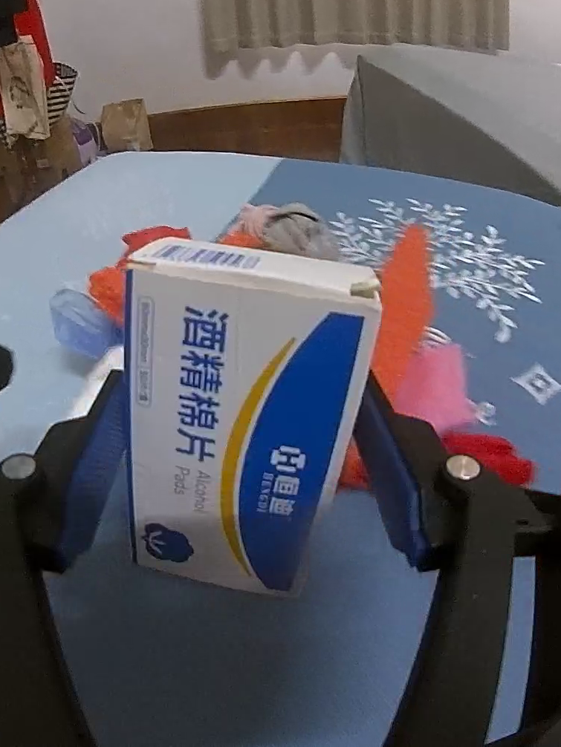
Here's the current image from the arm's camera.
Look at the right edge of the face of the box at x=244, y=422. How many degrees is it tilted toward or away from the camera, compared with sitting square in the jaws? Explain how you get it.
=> Normal (right, down, forward): x=-0.08, y=0.44, z=-0.89
Line between the fingertips: x=1.00, y=-0.01, z=0.09
Result: Toward the camera by 9°
